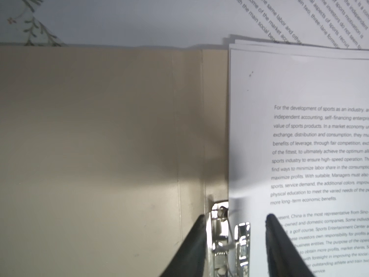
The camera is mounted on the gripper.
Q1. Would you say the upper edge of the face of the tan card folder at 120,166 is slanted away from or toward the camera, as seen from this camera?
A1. Toward.

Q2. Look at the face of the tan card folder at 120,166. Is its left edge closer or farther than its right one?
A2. Farther.

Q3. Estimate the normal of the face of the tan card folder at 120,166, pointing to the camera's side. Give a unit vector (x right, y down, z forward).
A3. x=-0.21, y=0.16, z=-0.96

